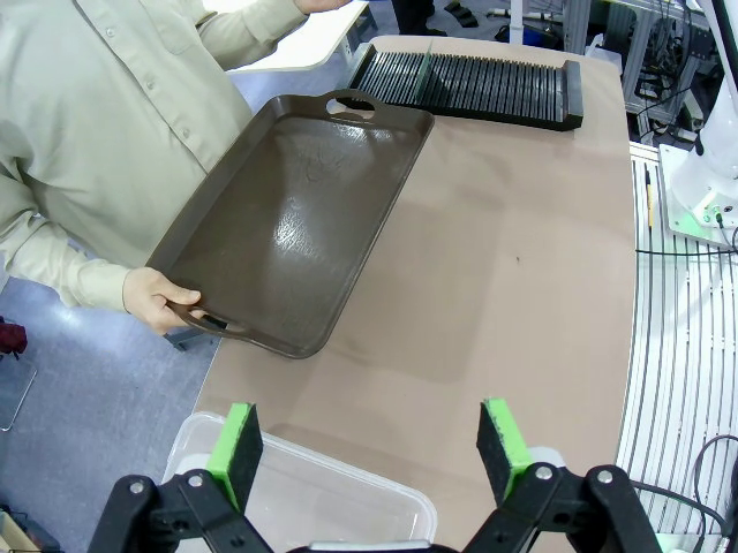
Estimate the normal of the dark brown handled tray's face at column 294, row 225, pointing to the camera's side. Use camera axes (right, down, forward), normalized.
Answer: [-0.19, -0.45, -0.87]
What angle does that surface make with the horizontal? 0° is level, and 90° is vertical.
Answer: 1 degree.
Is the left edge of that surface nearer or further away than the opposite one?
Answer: Further away.
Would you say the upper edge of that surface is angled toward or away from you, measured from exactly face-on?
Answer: Away from me.
